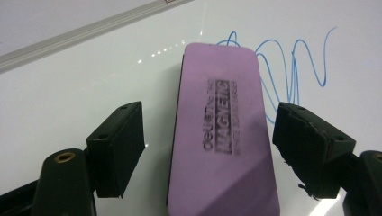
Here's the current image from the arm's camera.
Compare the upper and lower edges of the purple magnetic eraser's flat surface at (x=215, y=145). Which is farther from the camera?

the upper edge

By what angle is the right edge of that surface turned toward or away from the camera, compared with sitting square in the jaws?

away from the camera by 3 degrees

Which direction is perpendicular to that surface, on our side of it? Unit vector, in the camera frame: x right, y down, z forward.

(0.06, -0.46, -0.89)

